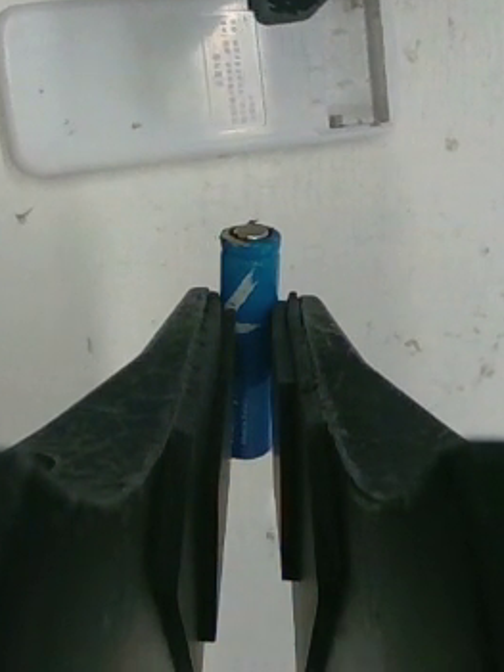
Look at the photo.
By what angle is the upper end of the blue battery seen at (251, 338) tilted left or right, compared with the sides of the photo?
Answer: 2° left
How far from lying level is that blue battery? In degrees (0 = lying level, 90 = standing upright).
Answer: 10°
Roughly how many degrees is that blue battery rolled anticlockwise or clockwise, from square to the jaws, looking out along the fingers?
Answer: 2° anticlockwise
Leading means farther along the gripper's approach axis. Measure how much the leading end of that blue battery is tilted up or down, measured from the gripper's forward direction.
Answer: 58° up
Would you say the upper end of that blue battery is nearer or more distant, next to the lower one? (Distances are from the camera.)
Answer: Nearer
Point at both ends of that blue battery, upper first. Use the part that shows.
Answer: (248, 223) and (255, 458)
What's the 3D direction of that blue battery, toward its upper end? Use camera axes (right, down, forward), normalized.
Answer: (-0.03, -0.90, -0.44)
